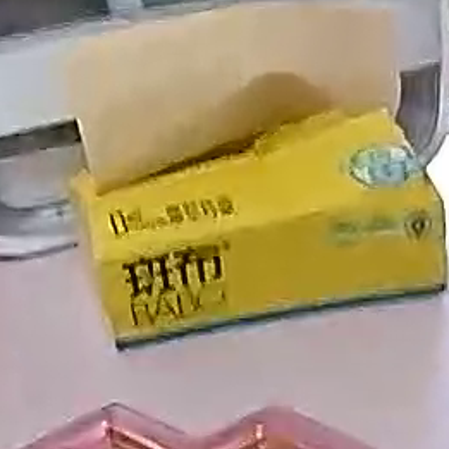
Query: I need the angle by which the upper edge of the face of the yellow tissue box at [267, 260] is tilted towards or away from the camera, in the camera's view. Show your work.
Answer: Normal (right, down, forward): (0.22, 0.34, -0.92)
Result: 23° towards the camera
